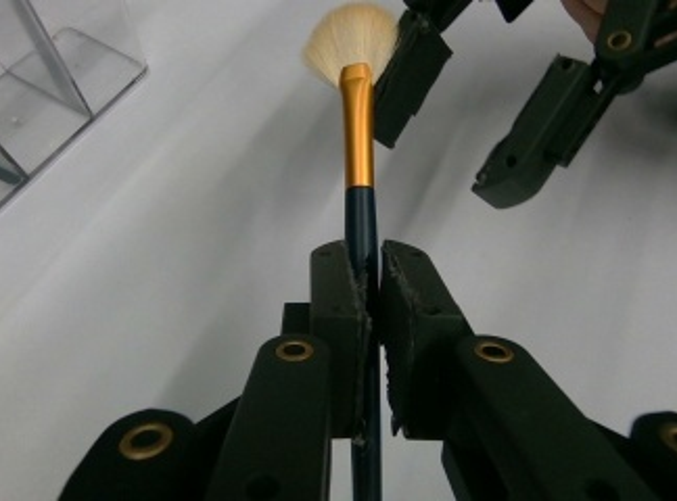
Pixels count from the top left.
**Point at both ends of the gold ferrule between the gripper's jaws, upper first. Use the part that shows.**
357,64 and 360,186

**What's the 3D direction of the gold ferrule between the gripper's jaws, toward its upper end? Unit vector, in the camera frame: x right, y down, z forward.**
x=-0.01, y=-0.97, z=0.24

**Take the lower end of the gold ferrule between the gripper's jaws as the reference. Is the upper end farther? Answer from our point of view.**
yes

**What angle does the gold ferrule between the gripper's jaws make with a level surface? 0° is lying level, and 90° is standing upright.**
11 deg

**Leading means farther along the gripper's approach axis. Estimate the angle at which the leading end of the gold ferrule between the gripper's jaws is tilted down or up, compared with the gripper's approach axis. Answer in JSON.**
{"direction": "up", "degrees": 59}

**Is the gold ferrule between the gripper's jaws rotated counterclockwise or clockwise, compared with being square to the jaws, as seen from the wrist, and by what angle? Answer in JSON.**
{"direction": "none", "degrees": 0}

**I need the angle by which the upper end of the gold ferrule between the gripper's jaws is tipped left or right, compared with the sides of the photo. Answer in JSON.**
{"direction": "left", "degrees": 1}

